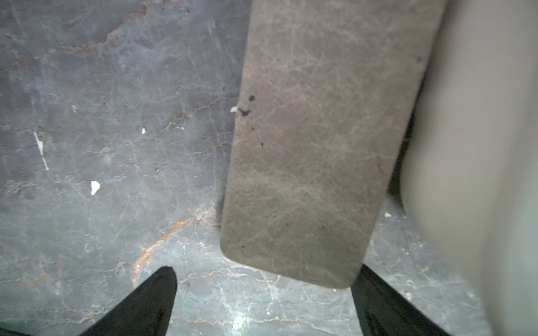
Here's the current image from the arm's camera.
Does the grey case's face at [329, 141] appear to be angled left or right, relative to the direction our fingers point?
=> left
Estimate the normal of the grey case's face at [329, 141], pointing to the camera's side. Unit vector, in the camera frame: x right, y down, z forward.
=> (-0.12, 0.19, -0.97)
